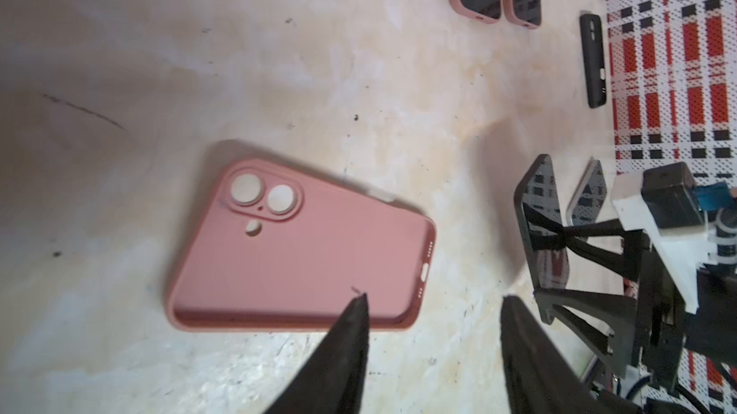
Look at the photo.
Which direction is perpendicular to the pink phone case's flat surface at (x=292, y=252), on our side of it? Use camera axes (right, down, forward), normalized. (0.54, 0.11, -0.84)
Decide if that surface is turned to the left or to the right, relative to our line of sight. Right.
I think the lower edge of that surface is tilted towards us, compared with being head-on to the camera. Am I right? No.
